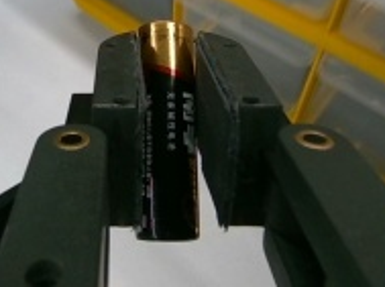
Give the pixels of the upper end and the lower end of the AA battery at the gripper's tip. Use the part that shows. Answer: (165, 21) and (174, 239)
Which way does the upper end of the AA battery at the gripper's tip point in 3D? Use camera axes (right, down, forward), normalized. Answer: x=-0.05, y=-0.98, z=0.20
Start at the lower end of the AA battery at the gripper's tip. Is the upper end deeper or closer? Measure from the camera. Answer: deeper
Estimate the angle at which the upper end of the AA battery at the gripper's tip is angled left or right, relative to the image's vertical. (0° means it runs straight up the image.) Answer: left by 2°
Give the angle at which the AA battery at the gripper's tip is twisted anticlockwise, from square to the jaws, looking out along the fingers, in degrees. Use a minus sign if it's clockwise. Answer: 0
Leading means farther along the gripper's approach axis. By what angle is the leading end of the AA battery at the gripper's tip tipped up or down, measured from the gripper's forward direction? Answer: up by 47°
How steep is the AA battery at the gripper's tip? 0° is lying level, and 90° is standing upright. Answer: 23°
